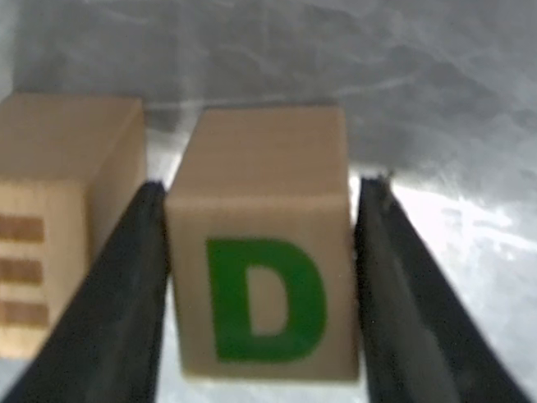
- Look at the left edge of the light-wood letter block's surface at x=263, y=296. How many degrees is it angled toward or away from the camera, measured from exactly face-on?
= 4 degrees away
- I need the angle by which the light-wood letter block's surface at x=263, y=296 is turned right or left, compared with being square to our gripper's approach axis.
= 5 degrees left
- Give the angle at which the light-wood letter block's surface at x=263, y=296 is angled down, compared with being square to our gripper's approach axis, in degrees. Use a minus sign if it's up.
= -21
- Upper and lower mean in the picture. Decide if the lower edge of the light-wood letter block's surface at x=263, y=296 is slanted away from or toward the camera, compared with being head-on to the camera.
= Away
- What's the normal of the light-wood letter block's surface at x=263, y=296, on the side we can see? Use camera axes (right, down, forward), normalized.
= [-0.04, 0.54, -0.84]
